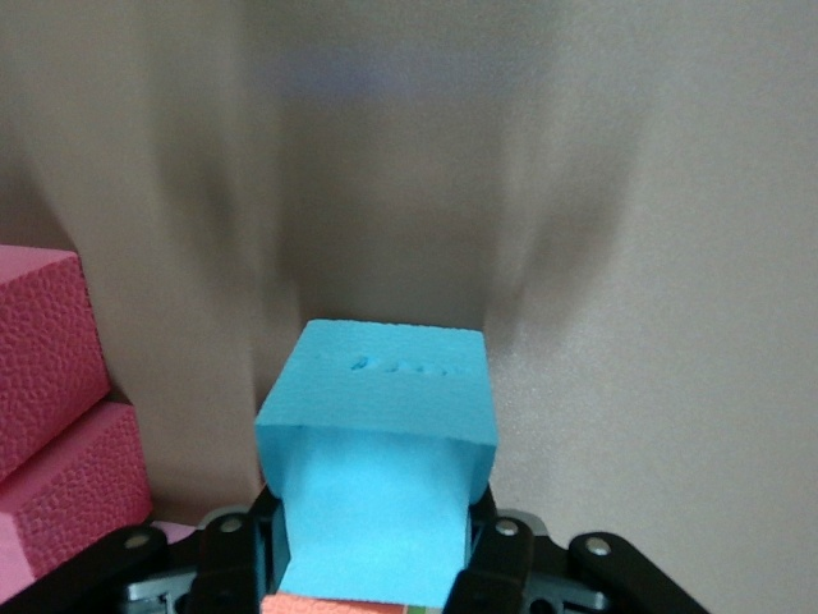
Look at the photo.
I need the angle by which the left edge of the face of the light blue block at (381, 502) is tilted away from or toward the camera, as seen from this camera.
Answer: 3° away
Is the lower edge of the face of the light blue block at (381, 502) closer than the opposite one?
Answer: no
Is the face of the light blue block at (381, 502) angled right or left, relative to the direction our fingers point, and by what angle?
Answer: 0°
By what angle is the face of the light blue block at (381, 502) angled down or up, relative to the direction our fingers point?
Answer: 20° down
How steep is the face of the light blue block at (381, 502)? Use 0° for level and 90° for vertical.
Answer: 9°
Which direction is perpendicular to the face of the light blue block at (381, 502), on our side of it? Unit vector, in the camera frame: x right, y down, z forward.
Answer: (0.00, 0.42, -0.91)
